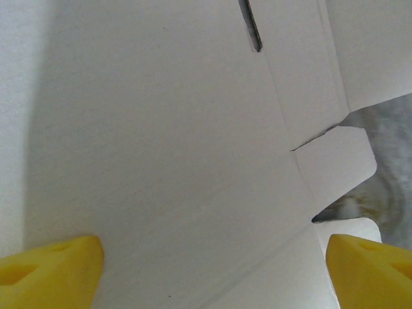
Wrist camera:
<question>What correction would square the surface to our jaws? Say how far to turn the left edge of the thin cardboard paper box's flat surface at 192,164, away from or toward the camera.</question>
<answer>Turn it 25° away from the camera</answer>
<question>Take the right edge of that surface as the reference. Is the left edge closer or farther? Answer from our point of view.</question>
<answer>Closer</answer>
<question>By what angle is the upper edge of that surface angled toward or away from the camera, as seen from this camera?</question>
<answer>7° toward</answer>
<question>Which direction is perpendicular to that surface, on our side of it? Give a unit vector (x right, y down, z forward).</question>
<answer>x=0.39, y=0.08, z=-0.92</answer>
